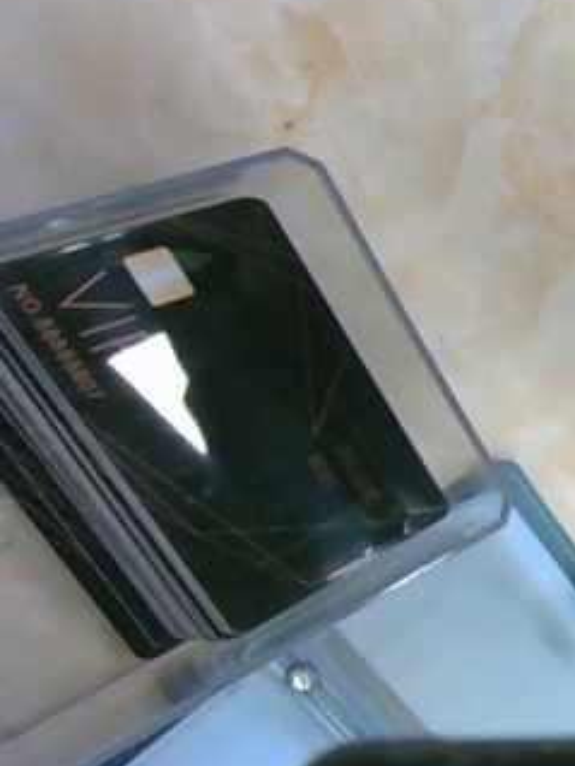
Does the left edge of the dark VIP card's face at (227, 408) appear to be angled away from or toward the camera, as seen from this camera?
Toward.
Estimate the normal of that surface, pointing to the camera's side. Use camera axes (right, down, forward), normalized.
(0.29, -0.11, -0.95)
